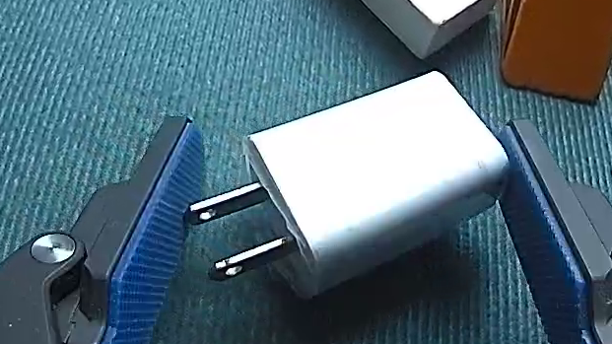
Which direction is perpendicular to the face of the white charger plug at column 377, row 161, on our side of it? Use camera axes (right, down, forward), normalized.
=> [0.04, -0.45, -0.89]
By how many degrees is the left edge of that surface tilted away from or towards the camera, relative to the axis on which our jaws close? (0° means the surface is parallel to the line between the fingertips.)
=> Towards the camera by 4°
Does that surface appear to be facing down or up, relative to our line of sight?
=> Up
